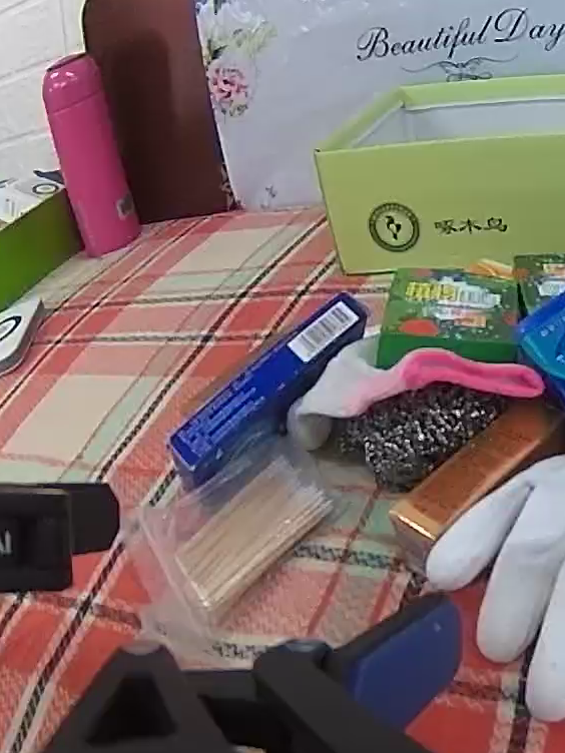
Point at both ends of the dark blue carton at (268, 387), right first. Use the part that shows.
(364, 305) and (177, 473)
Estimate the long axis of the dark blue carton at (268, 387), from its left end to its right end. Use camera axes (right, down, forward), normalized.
(0.73, -0.61, 0.30)
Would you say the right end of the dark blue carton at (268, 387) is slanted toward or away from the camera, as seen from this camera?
away from the camera
